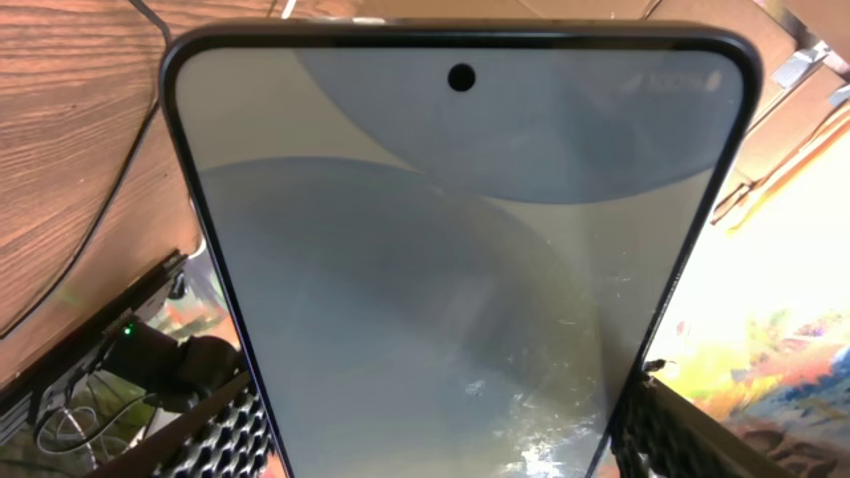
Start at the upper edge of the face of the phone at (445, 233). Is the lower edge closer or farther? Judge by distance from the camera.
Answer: Farther.
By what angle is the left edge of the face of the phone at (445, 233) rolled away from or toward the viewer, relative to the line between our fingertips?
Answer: 0°.
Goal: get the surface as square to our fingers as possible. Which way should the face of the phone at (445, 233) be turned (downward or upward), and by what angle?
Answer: Turn it up by 5°.
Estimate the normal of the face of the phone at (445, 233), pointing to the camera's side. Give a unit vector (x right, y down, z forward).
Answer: x=-0.01, y=0.51, z=-0.86
